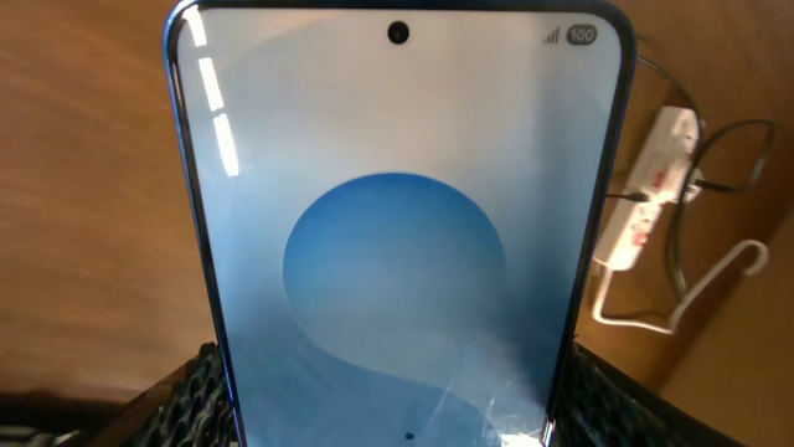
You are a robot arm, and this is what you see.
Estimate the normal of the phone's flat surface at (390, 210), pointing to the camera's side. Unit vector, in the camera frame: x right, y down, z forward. x=-0.01, y=0.37, z=-0.93
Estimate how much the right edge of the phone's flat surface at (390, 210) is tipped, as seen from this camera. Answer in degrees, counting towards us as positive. 2
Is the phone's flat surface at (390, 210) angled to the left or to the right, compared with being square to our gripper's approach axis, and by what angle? 0°
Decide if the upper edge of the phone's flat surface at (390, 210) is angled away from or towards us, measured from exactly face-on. towards
